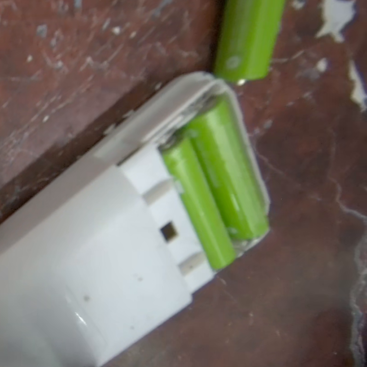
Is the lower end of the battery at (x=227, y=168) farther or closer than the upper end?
Farther
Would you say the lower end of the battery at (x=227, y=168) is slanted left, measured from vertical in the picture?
No
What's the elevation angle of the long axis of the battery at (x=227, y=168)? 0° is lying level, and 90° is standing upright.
1°
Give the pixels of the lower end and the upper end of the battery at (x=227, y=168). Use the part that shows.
(x=255, y=238) and (x=201, y=101)
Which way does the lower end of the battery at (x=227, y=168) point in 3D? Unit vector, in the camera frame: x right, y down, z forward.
[0.30, 0.73, 0.62]
